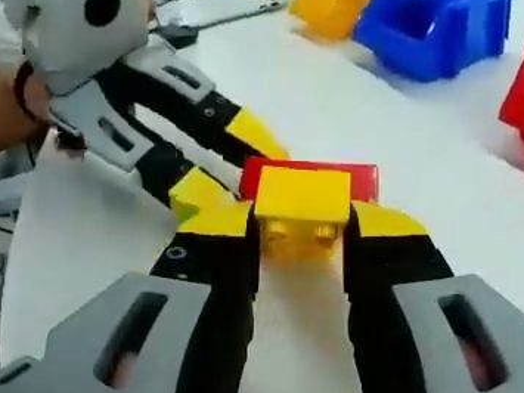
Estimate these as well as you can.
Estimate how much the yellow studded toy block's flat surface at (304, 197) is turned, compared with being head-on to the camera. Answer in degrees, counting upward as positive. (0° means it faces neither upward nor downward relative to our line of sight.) 26
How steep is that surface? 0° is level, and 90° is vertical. 17 deg
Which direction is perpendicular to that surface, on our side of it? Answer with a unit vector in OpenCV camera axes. x=-0.07, y=-0.44, z=-0.90
